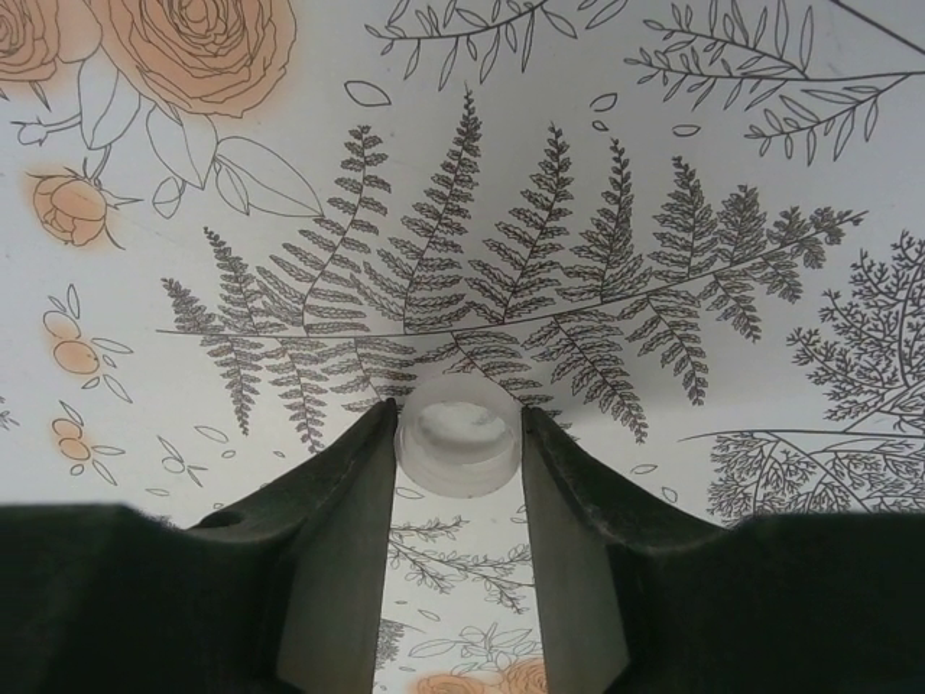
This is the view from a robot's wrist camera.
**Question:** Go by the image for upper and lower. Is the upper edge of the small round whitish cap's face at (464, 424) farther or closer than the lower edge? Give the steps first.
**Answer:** Normal (right, down, forward): (-0.11, 0.49, -0.87)
Result: Closer

